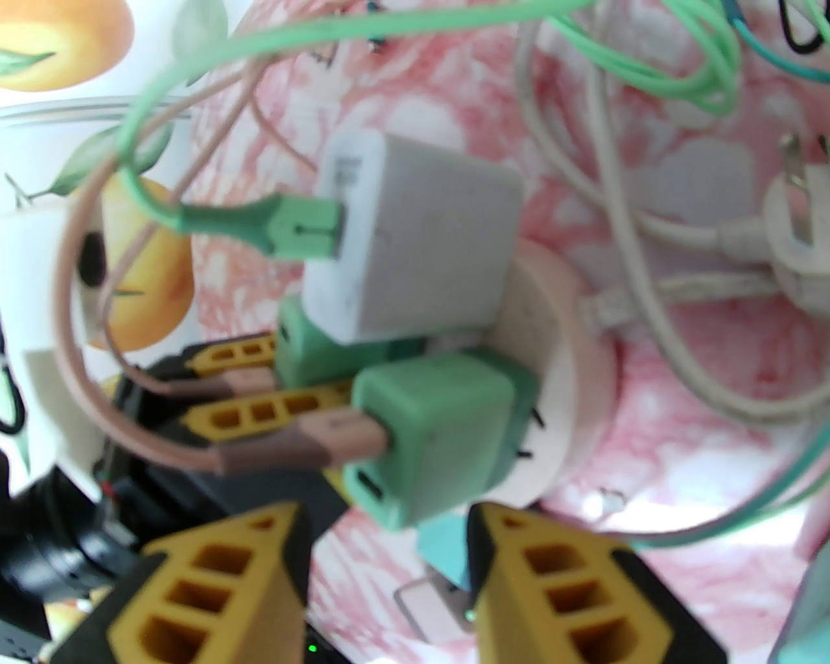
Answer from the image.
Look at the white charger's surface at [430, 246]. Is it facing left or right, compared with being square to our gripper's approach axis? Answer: right
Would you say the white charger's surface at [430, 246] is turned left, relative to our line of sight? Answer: no
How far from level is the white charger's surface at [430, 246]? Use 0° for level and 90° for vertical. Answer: 85°
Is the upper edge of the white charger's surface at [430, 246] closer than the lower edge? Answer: yes
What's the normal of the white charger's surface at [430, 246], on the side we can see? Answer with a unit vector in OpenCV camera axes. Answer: [0.57, 0.37, -0.73]
